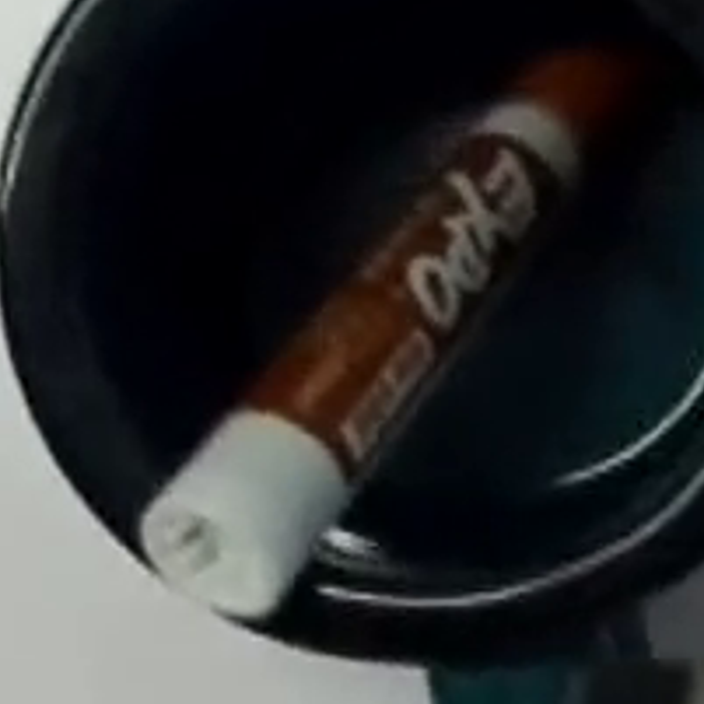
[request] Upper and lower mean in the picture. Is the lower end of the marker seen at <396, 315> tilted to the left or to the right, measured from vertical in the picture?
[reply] To the left.
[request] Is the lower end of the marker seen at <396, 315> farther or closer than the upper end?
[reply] Closer.
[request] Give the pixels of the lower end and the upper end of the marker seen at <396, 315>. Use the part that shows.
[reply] <186, 594> and <601, 40>
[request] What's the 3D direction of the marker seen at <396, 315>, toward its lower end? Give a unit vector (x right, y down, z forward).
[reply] (-0.44, 0.60, -0.67)
